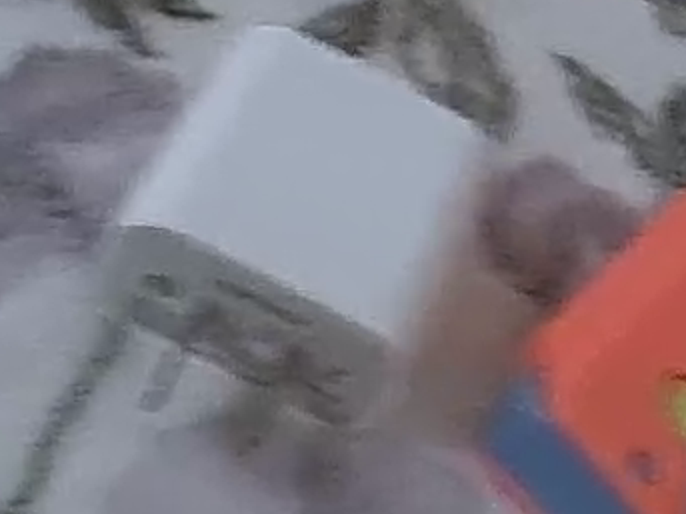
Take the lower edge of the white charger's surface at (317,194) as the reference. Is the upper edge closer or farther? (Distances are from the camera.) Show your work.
Normal (right, down, forward): (0.27, -0.54, -0.80)
Result: Farther.
